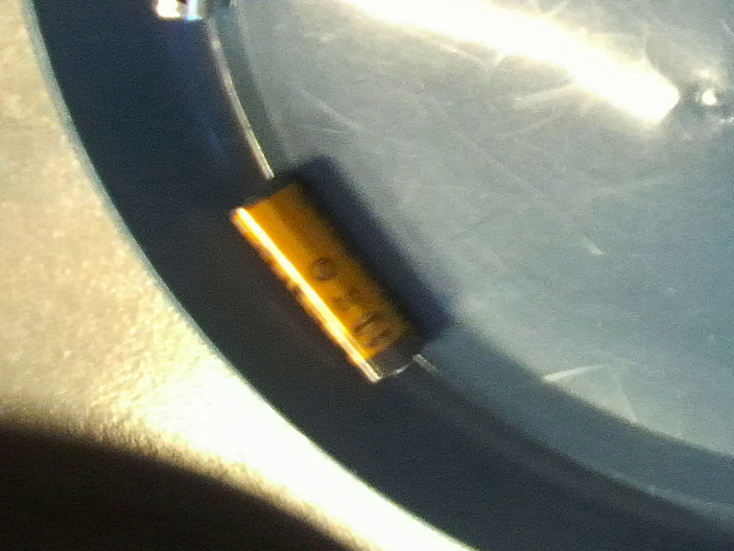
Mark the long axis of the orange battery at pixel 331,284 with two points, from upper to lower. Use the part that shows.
260,195 and 400,370
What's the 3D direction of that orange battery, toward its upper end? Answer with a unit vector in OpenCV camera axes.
[-0.57, -0.80, -0.18]
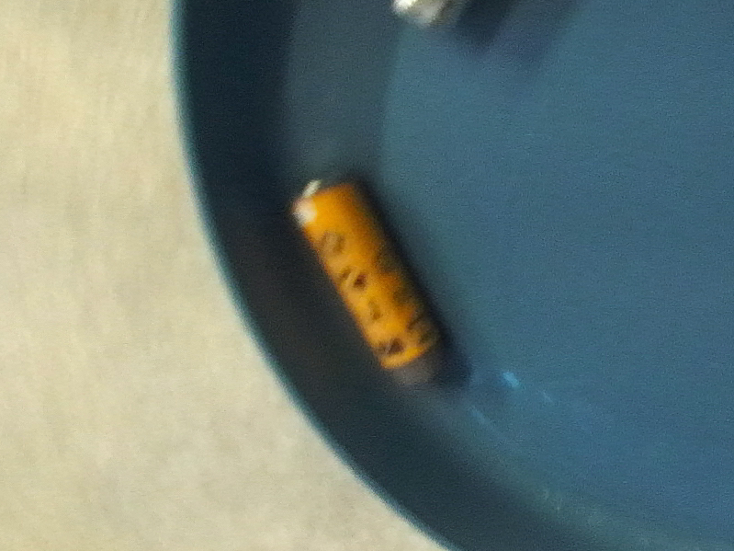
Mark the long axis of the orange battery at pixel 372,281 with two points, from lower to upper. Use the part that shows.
423,379 and 319,180
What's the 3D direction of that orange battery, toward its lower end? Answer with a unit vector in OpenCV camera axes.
[0.43, 0.87, 0.23]
